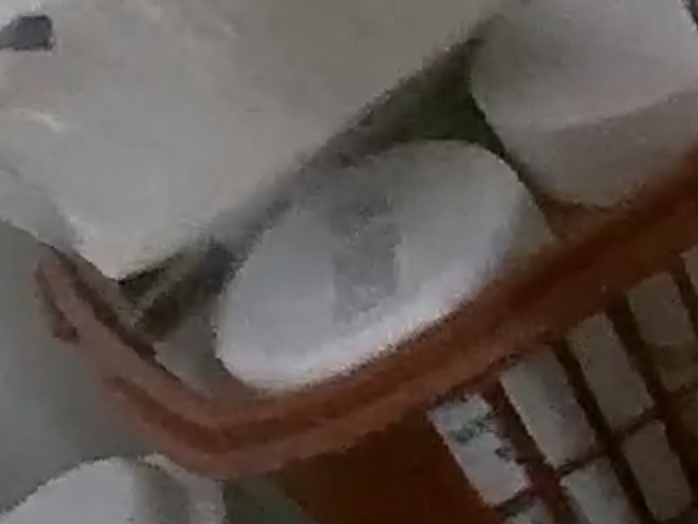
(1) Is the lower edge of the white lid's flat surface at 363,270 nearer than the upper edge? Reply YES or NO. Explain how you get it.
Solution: Normal (right, down, forward): [-0.52, -0.67, -0.53]
Result: YES
